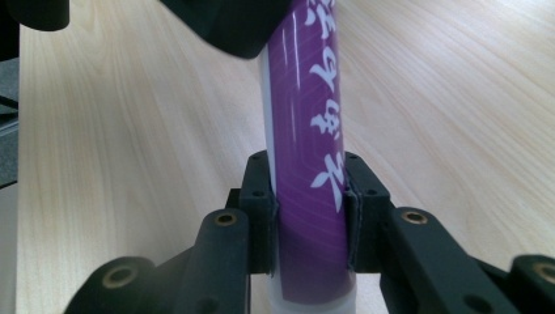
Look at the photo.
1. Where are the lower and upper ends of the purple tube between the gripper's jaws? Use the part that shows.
column 316, row 304 and column 296, row 0
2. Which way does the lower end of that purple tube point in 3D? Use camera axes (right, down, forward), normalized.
[0.08, 0.99, 0.11]
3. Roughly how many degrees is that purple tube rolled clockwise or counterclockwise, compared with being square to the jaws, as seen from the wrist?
Counterclockwise by 5 deg
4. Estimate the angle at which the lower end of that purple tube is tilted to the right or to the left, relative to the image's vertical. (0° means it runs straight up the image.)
To the right by 4 deg
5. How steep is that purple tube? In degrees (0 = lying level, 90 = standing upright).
38 deg
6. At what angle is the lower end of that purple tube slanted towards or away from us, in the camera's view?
Away from us by 8 deg
